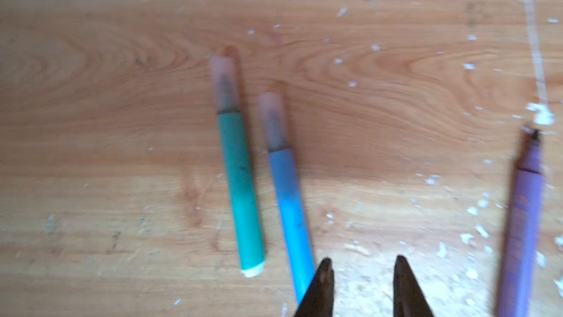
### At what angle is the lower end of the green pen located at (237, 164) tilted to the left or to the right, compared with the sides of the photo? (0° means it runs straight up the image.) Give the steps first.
Ends: lower (256, 275); upper (220, 56)
Result: to the right by 9 degrees

